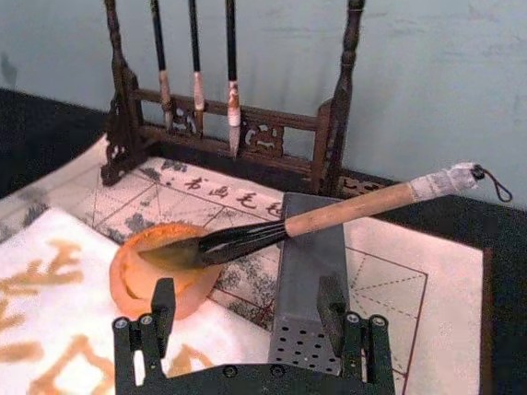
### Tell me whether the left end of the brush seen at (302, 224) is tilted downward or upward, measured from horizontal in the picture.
downward

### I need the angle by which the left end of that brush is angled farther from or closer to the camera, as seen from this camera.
27 degrees farther from the camera

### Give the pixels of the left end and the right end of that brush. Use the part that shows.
(143, 268) and (483, 172)

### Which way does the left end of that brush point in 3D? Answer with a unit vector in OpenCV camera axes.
(-0.85, 0.29, 0.44)

